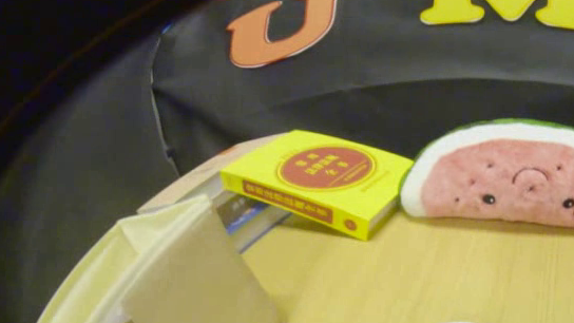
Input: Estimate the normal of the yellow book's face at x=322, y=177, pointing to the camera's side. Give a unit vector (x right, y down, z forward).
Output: (-0.04, -0.87, -0.49)
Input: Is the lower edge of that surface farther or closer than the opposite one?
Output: Closer
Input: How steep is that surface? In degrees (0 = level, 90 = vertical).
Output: 23°
